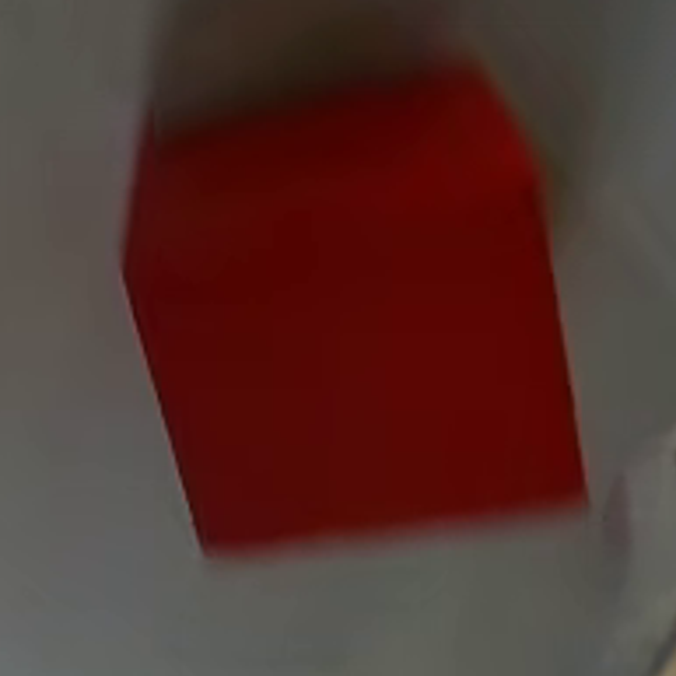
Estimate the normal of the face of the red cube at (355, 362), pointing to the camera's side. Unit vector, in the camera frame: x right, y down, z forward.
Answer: (0.07, 0.40, -0.91)
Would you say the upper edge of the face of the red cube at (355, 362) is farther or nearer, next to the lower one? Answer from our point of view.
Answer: Nearer
